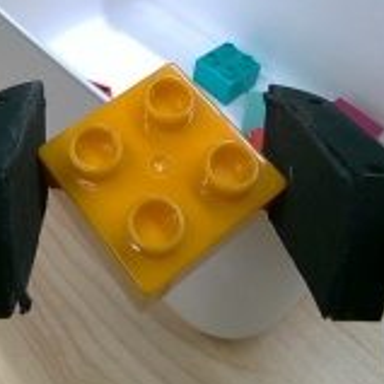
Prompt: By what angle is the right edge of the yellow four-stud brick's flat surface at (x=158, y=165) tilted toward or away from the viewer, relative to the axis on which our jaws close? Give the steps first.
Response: Normal (right, down, forward): (0.14, -0.31, -0.94)
Line between the fingertips: (0.99, -0.01, 0.15)
Result: 0°

